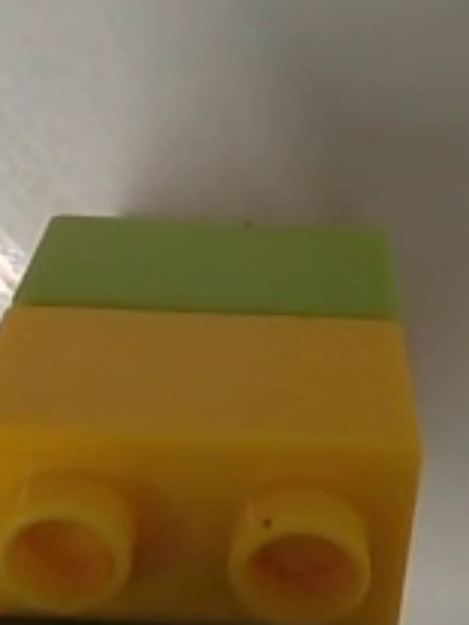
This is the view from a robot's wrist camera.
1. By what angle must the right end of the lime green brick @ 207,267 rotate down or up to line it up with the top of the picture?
Turn it 2° up.
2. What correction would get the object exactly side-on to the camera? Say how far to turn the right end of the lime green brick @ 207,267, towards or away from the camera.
0°.
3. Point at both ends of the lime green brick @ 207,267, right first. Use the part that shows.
400,274 and 17,261
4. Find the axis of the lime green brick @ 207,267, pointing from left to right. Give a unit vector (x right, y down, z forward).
(1.00, 0.04, 0.03)
